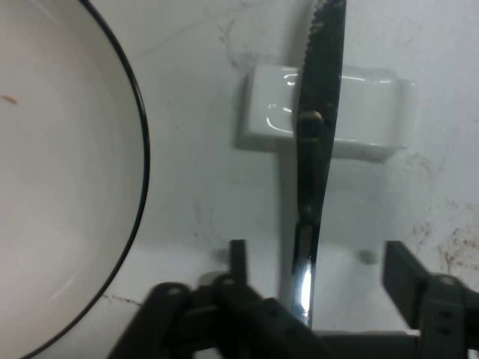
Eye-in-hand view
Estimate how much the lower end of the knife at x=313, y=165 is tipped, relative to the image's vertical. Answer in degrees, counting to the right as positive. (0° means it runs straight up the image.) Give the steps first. Ends: lower x=300, y=325; upper x=328, y=0
Result: -5
